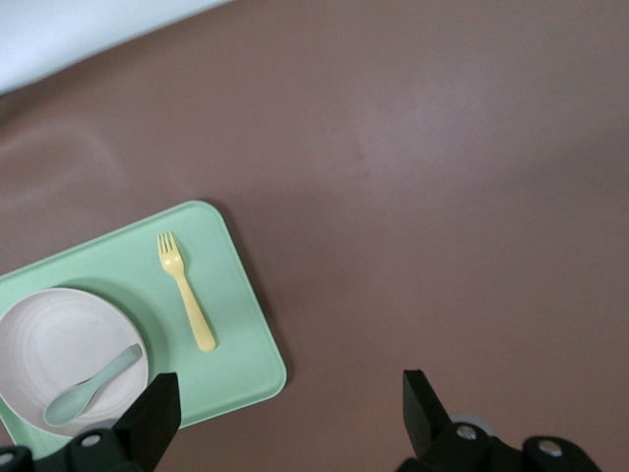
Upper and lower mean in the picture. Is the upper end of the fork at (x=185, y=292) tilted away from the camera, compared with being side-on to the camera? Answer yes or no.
No
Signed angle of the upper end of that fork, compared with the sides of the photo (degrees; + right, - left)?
-23
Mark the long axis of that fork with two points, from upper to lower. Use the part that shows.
(x=161, y=233) and (x=209, y=350)
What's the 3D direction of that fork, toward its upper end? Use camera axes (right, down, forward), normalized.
(-0.33, -0.93, -0.14)
